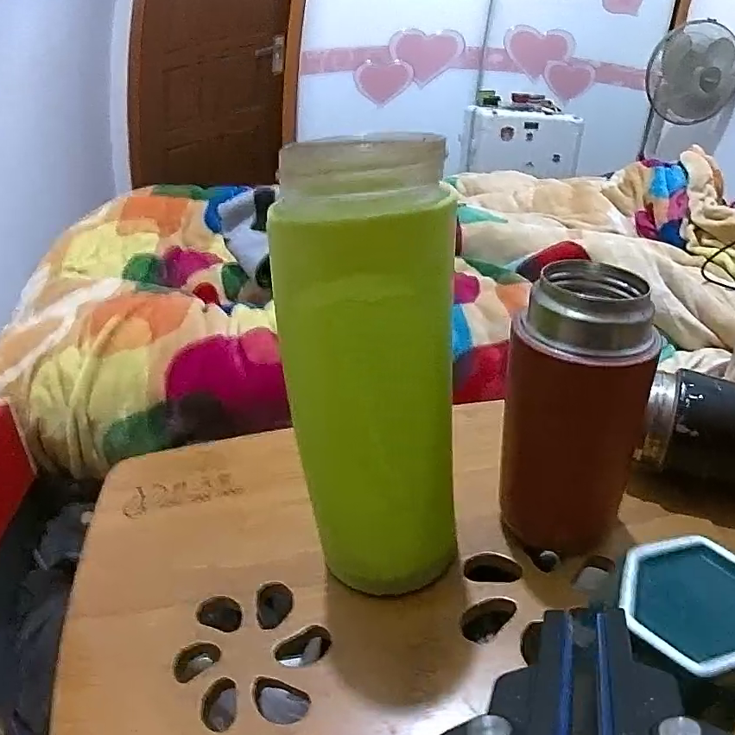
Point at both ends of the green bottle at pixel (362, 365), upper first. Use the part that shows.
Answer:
(356, 136) and (396, 594)
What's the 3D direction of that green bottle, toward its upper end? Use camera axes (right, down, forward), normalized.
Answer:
[-0.10, -0.88, -0.47]
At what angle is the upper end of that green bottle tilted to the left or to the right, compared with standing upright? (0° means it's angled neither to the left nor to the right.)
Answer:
0 deg.
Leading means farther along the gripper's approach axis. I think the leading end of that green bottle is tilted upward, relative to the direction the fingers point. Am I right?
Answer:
Nope.
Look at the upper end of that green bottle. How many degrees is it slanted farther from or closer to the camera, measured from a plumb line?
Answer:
Farther by 2 deg.
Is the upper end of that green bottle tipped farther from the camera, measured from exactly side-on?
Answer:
Nope.
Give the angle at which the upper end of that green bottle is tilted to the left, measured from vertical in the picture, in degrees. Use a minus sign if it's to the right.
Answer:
5
